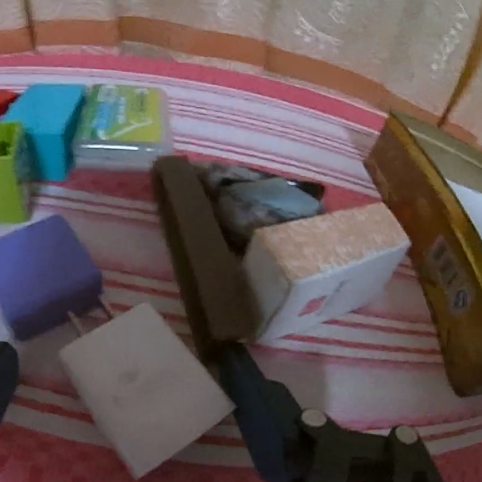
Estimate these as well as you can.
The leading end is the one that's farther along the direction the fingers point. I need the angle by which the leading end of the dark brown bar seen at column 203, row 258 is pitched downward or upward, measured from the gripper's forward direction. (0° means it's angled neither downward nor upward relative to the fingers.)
up by 37 degrees

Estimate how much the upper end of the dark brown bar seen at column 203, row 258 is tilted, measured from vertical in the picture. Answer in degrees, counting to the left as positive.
19

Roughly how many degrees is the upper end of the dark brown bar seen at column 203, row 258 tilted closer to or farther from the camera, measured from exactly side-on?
farther by 37 degrees

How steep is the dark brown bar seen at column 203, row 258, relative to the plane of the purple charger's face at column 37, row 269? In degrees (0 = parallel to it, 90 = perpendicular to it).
1 degree

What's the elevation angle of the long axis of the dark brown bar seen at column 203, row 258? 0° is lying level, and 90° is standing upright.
1 degree

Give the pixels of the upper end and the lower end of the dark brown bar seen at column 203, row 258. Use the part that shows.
column 165, row 156 and column 235, row 362

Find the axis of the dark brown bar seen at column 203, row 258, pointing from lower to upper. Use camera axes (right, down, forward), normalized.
[-0.34, -0.76, 0.55]

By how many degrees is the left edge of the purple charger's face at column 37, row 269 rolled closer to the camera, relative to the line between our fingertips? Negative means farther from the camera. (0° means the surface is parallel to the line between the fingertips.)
1

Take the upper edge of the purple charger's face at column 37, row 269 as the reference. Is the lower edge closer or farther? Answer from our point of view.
closer

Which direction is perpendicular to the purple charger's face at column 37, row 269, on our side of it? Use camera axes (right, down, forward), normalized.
[0.30, -0.63, -0.72]

